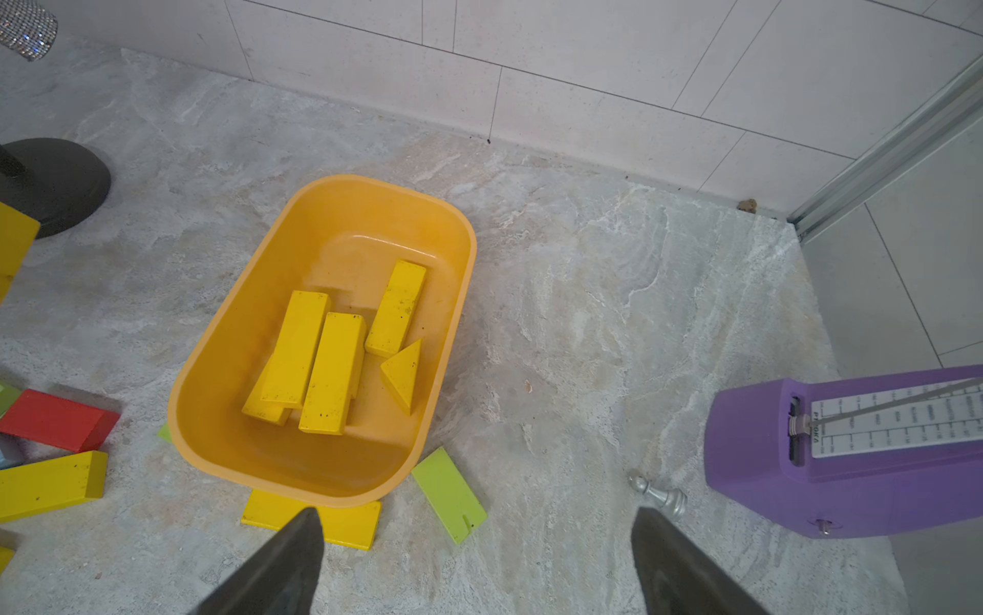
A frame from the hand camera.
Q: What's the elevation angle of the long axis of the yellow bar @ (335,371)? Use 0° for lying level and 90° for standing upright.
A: 1 deg
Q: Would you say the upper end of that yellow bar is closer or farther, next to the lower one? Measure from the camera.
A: farther
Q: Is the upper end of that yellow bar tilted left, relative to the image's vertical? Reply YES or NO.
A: NO
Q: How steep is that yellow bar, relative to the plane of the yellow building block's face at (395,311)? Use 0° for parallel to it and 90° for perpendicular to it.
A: 0 deg
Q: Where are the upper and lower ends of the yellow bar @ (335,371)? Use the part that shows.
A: (350,313) and (320,434)
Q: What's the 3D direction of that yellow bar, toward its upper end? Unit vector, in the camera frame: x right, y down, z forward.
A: [0.04, -0.87, 0.49]
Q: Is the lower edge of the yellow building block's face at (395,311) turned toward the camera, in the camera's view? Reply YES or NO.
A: YES
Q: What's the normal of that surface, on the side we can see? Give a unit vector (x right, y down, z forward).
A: [0.15, -0.48, -0.86]
